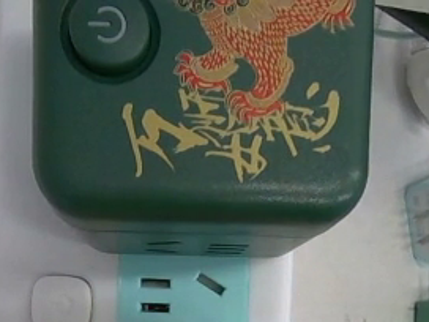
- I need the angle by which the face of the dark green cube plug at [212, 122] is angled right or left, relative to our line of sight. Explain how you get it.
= Normal (right, down, forward): x=0.05, y=-0.25, z=-0.97
Result: 3 degrees right
